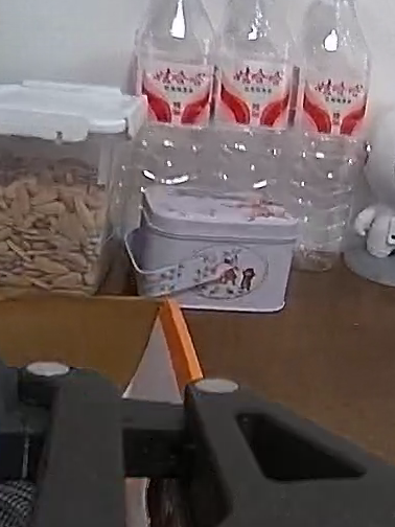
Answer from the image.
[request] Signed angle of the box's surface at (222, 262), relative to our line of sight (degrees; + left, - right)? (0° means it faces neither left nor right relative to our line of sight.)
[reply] -16
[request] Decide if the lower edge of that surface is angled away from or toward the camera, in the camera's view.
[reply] Away.
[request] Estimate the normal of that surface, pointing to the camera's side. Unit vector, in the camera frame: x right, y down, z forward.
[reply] x=0.23, y=0.30, z=-0.93
